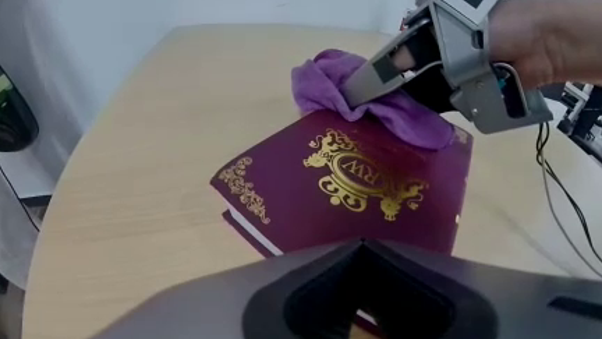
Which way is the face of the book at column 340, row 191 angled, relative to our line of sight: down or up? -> Up.
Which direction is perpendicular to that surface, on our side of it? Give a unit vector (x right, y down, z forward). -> x=0.04, y=-0.64, z=-0.77
